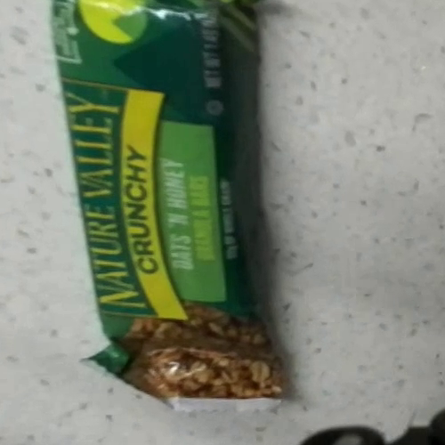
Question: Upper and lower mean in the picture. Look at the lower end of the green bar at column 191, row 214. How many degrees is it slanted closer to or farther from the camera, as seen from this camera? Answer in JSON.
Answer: {"direction": "farther", "degrees": 23}

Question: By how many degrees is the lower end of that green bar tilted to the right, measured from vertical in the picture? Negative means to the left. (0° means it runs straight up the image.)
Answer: 5

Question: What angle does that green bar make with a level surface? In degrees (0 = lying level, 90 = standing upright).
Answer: 0 degrees.

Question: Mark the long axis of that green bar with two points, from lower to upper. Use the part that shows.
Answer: column 200, row 304 and column 183, row 121

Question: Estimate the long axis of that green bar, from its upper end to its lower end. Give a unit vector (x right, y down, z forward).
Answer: x=0.04, y=0.92, z=0.40

